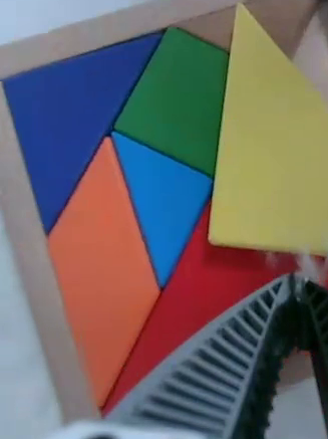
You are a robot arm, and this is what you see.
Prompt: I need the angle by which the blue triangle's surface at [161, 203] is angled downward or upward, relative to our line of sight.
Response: Downward by 1 deg.

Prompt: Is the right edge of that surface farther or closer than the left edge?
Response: Closer.

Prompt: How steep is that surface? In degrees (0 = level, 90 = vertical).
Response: 3 deg.

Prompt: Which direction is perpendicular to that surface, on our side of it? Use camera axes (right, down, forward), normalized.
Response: [-0.23, 0.04, -0.97]

